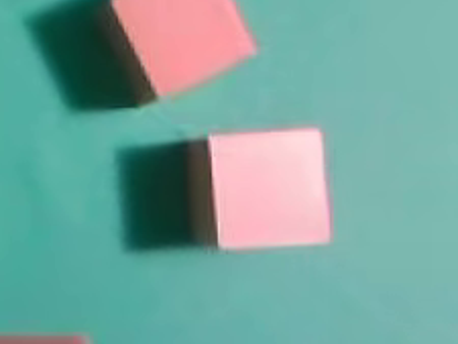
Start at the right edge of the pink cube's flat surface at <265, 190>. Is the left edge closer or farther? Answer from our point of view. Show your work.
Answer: Normal (right, down, forward): [0.22, 0.01, -0.98]
Result: Closer.
